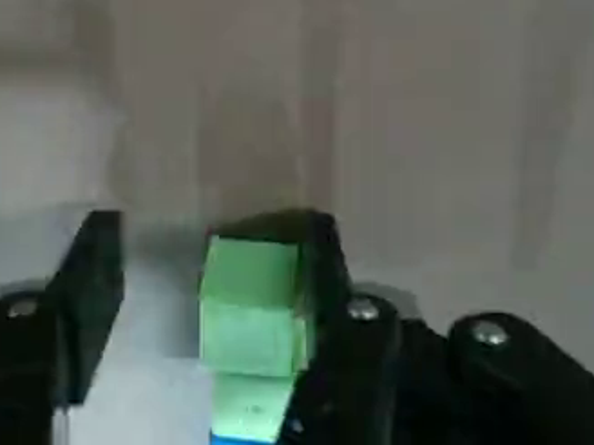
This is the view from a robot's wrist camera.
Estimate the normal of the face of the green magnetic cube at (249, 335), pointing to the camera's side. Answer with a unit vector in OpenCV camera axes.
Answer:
(-0.10, 0.50, -0.86)
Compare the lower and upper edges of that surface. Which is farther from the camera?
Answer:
Lower.
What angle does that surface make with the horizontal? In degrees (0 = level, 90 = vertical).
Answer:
6°.
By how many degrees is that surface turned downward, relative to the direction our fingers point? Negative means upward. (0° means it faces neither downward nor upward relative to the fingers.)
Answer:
7
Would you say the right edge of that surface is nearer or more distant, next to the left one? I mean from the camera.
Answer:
Nearer.
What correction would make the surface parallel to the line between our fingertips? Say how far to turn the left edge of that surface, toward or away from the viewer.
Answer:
Turn it 8° toward the viewer.
